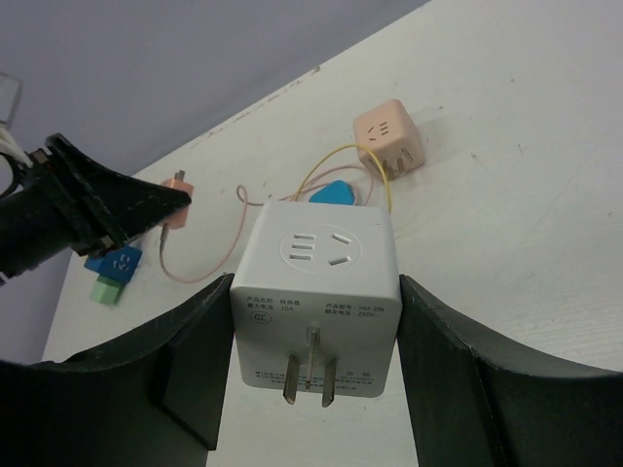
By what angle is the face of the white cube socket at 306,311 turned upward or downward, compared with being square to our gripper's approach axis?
14 degrees upward.
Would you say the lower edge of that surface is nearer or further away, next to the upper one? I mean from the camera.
Further away.
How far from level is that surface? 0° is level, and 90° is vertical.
65 degrees.
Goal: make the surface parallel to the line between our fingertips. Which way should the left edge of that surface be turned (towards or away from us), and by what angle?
Turn it 4 degrees towards us.
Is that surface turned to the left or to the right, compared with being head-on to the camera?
To the left.
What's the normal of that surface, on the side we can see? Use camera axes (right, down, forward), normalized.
x=-0.09, y=0.58, z=-0.81
